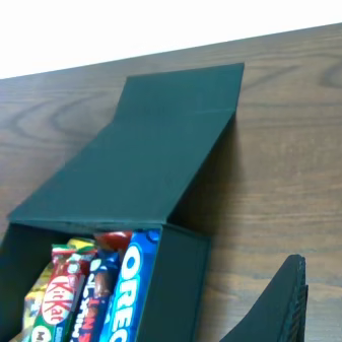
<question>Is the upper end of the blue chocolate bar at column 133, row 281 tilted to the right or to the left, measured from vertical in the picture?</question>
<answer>right</answer>
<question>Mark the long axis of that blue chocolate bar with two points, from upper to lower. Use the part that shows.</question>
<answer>column 145, row 228 and column 119, row 341</answer>
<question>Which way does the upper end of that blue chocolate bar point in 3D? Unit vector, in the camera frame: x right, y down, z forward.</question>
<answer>x=0.17, y=-0.90, z=0.40</answer>
